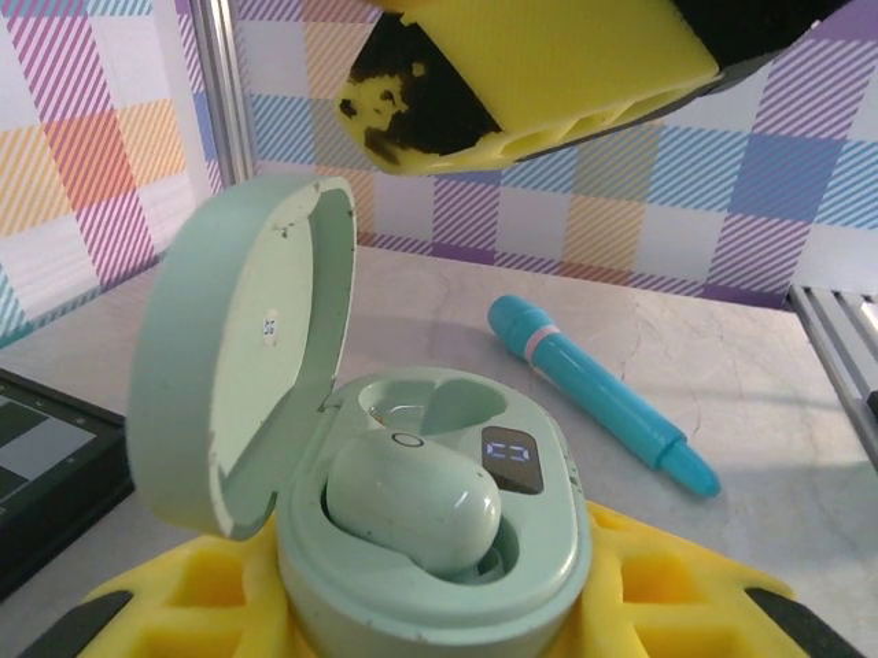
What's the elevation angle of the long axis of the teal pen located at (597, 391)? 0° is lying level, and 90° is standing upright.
5°
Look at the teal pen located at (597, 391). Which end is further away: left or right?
Left
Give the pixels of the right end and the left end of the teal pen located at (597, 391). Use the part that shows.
(716, 494) and (494, 302)
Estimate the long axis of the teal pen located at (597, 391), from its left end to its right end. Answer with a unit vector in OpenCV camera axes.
(0.50, 0.53, -0.69)
